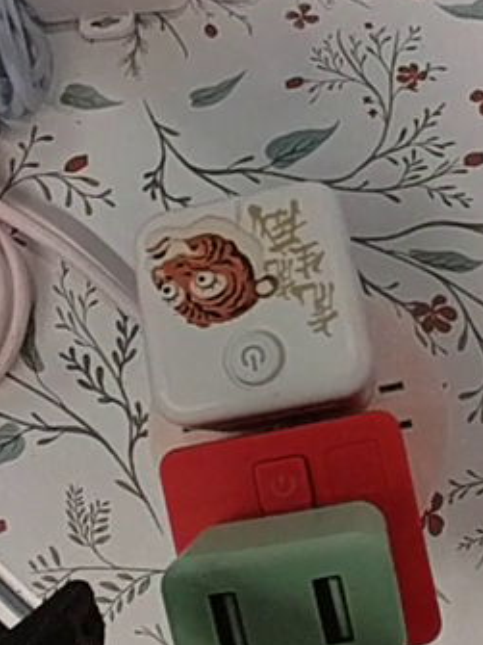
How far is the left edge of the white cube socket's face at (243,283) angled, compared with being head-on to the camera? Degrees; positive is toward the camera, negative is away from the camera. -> -11
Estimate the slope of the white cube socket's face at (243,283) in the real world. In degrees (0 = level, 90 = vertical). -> 2°.
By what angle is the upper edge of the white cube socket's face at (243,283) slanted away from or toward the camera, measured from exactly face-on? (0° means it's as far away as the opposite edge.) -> 13° away from the camera.
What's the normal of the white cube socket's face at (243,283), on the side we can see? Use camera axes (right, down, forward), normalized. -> x=-0.19, y=-0.17, z=-0.97
